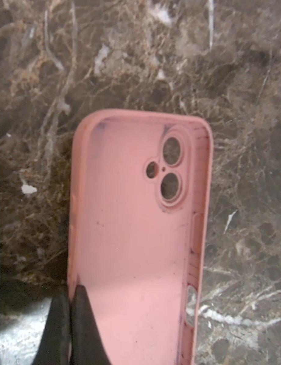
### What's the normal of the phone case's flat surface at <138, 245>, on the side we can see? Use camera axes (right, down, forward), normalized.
[0.62, 0.08, -0.78]

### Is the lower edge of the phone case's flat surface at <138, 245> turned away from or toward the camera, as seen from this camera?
away

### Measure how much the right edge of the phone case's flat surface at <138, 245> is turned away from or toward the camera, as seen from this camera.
39° away

